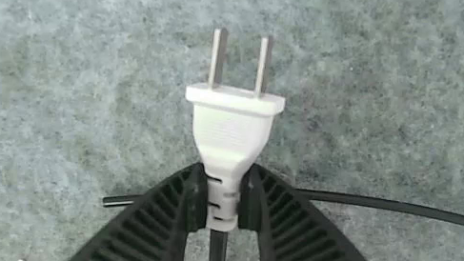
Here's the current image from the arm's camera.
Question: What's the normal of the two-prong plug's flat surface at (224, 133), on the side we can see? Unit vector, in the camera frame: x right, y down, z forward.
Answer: (-0.22, 0.42, -0.88)

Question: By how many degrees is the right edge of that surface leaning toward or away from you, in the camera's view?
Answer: toward by 15 degrees

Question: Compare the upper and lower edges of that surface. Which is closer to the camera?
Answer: upper

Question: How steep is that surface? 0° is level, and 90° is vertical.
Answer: 21 degrees

